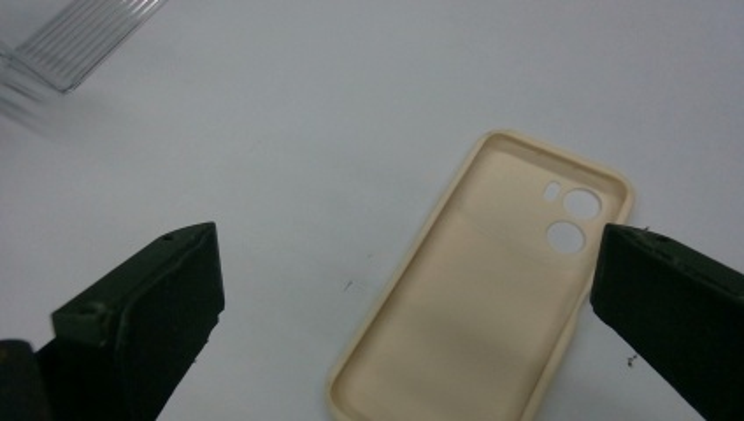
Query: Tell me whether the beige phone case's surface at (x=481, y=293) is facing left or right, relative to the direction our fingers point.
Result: left
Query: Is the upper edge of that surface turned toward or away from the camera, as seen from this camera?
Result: away from the camera
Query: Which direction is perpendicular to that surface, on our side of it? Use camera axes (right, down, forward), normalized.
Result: x=-0.17, y=-0.45, z=-0.87
